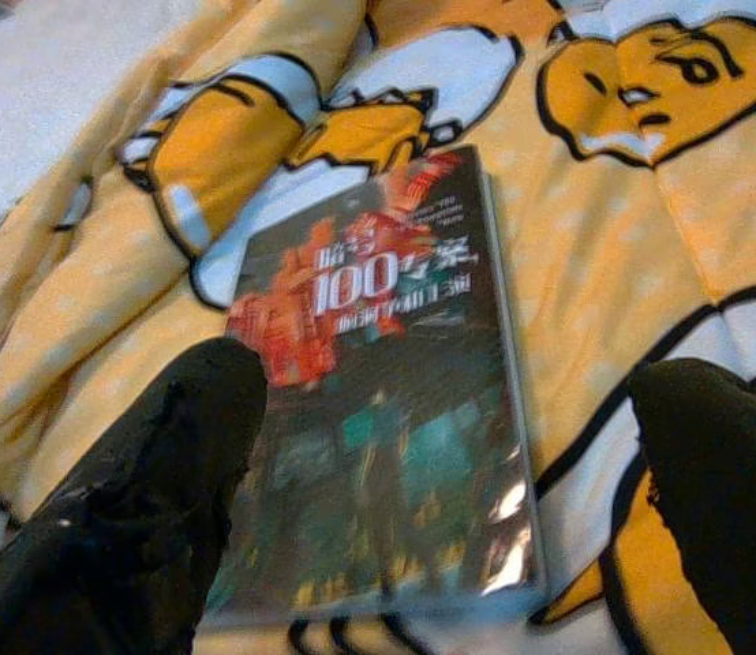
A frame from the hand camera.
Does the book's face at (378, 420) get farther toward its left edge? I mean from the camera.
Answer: yes
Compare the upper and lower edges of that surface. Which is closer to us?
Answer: the lower edge
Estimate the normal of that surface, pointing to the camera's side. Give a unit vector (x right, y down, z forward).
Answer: x=-0.49, y=-0.53, z=-0.69
